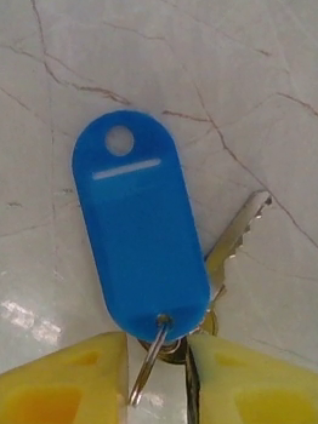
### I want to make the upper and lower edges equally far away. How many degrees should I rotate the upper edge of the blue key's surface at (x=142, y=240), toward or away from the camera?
Turn it away from the camera by 7 deg.

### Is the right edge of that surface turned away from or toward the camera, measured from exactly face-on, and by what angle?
Toward by 3 deg.

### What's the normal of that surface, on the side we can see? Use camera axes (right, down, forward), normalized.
x=-0.03, y=0.07, z=-1.00

